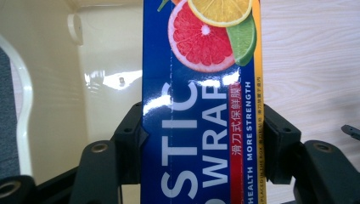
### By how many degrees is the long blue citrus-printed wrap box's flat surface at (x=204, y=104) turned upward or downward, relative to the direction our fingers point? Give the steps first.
Normal (right, down, forward): x=0.01, y=-0.10, z=-0.99
Fingers: x=0.00, y=-0.30, z=0.95
Result: Upward by 23°

